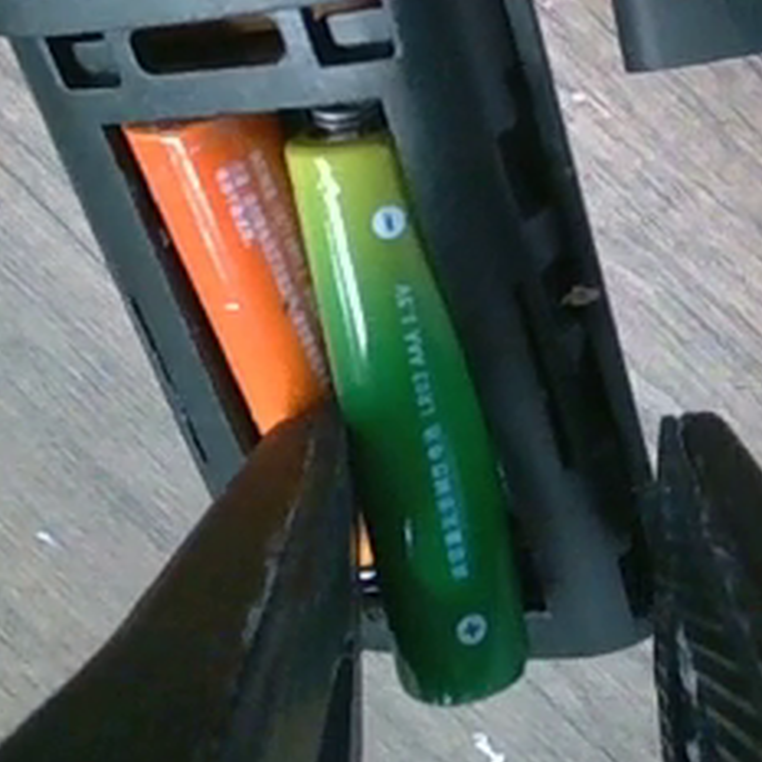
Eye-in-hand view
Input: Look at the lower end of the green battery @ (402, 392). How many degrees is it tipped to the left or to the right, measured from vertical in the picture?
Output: right by 14°
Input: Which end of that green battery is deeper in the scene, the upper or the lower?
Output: lower
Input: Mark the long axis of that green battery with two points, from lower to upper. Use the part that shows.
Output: (479, 698) and (332, 115)
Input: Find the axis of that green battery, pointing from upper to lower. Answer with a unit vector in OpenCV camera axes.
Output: x=0.23, y=0.83, z=0.51
